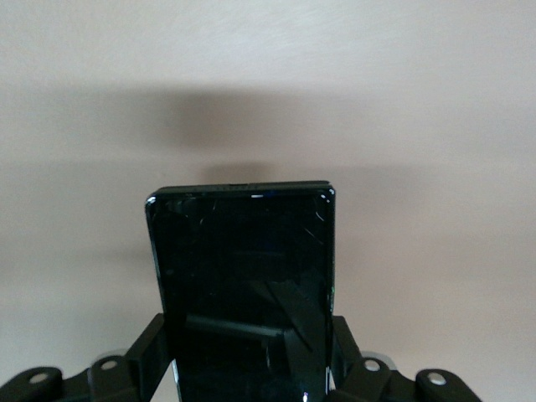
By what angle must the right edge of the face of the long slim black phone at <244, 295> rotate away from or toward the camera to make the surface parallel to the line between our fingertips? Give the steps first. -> Normal (right, down, forward): (-0.05, 0.23, -0.97)
Line between the fingertips: (1.00, -0.02, -0.01)
Result: Turn it 2° away from the camera.
